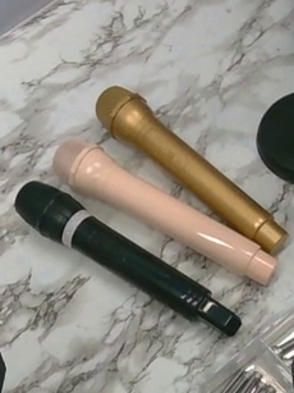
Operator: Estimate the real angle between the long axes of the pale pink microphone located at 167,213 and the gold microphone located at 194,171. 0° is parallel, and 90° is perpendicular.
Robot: 12°
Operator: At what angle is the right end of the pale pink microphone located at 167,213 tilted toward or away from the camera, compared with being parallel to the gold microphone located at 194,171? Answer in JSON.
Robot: {"direction": "away", "degrees": 4}
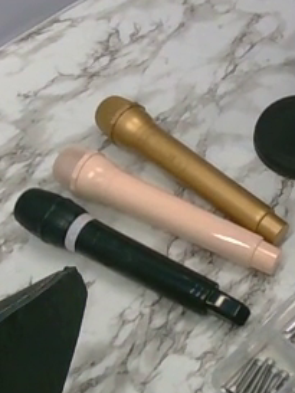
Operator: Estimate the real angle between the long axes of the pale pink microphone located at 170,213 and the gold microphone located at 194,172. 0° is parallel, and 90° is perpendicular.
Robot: 11°
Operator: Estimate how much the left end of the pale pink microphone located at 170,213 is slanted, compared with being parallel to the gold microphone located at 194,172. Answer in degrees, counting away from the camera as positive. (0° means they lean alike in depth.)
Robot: -4
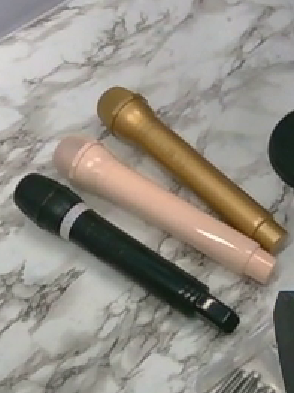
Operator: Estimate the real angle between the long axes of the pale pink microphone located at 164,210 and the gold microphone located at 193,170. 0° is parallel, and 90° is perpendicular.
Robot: 12°
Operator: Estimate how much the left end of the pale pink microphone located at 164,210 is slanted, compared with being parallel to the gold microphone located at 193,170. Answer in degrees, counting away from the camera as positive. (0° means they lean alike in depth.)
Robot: -5
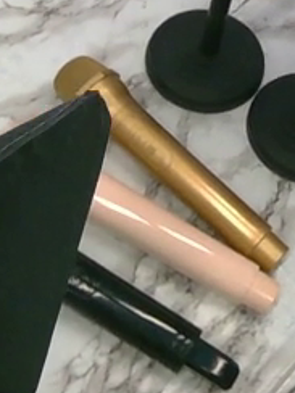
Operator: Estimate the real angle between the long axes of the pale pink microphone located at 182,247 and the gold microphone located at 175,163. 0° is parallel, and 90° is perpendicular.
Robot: 15°
